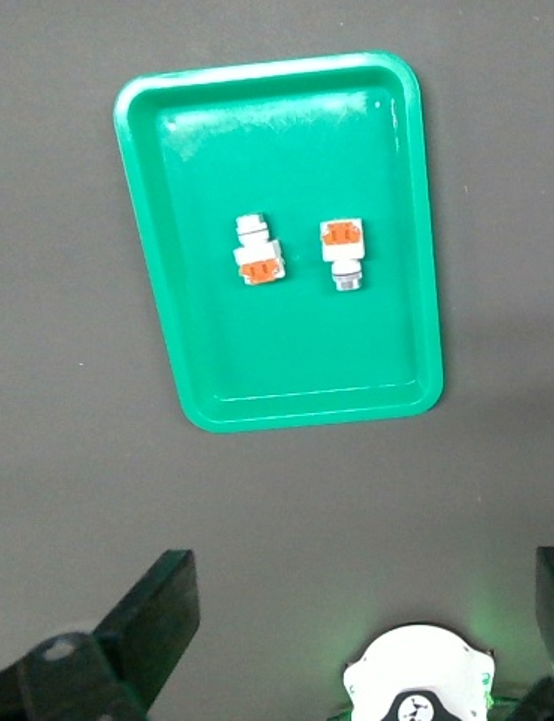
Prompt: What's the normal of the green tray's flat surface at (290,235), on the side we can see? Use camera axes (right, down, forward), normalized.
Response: (-0.20, 0.31, -0.93)

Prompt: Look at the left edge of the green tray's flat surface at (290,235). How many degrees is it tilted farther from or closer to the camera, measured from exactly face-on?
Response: farther by 11°

